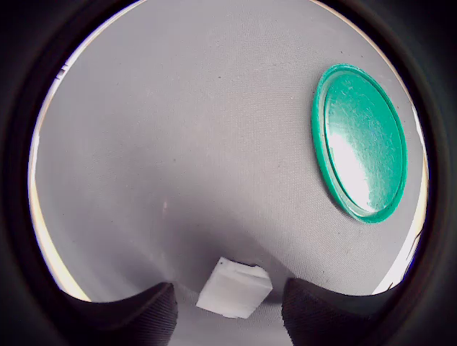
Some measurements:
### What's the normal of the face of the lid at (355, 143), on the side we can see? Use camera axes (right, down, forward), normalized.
[-0.03, 0.01, -1.00]

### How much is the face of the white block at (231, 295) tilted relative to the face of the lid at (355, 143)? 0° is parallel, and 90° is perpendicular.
4 degrees.

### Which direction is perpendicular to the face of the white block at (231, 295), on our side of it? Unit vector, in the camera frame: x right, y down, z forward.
[-0.08, -0.04, -1.00]

